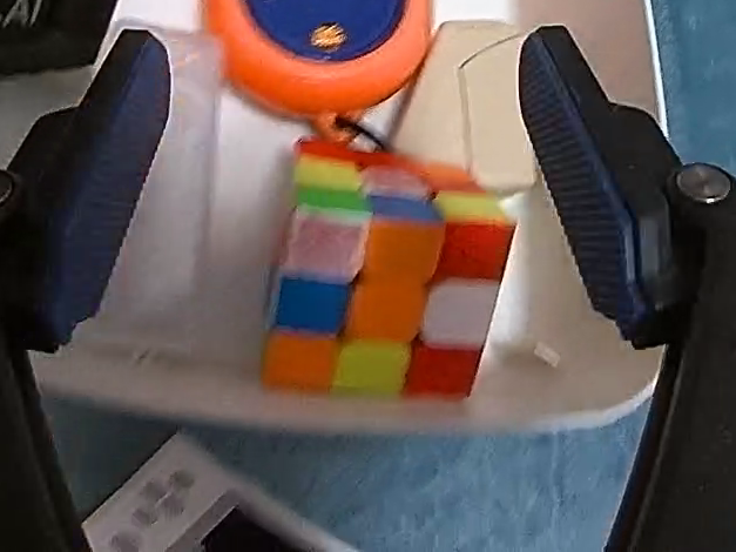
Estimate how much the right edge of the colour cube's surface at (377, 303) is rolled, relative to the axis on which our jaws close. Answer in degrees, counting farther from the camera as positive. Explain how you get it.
Normal (right, down, forward): [0.10, 0.41, -0.91]
Line between the fingertips: [1.00, -0.01, 0.03]
Result: 4
